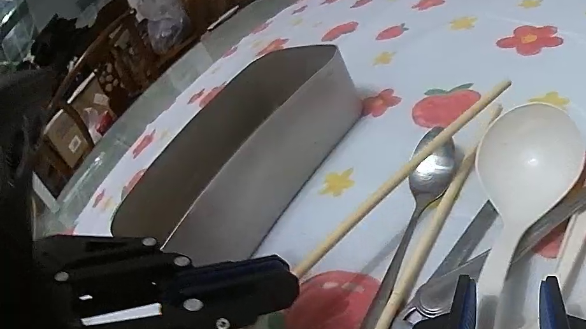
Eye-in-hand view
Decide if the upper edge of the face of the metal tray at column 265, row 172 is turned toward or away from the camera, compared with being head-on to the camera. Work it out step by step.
Normal (right, down, forward): [0.61, 0.15, -0.78]
Result: Toward.
